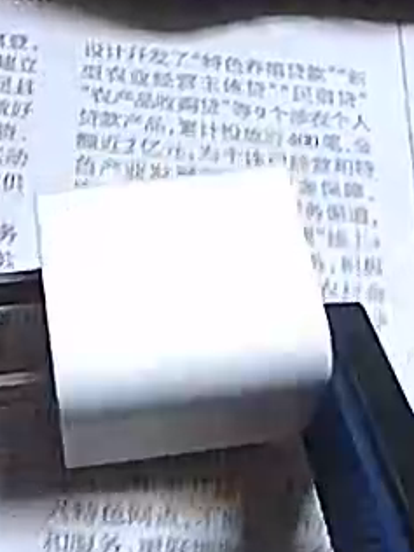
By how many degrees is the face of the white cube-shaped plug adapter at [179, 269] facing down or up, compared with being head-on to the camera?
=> up by 23 deg
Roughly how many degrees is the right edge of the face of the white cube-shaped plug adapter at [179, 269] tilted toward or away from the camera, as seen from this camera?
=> away by 1 deg
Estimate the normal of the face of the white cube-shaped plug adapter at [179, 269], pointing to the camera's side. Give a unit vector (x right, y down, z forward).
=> (0.04, -0.39, -0.92)
